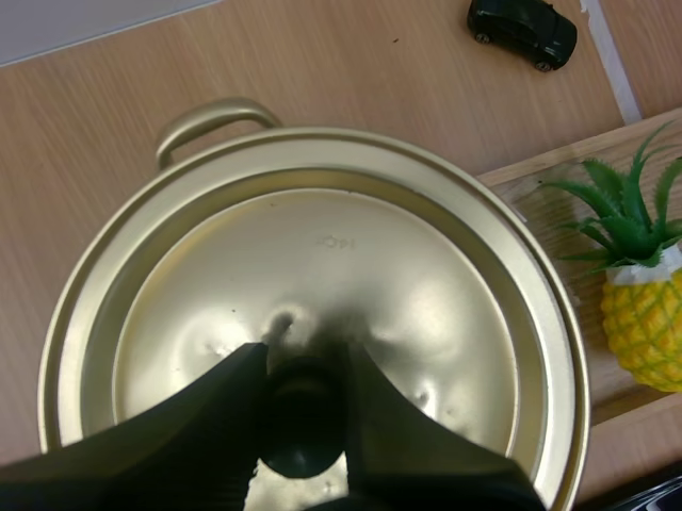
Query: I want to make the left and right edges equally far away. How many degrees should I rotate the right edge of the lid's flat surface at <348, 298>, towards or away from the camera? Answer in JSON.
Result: {"turn": "none", "degrees": 0}
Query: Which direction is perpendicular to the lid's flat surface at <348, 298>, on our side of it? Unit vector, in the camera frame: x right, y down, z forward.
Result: (-0.02, -0.02, -1.00)
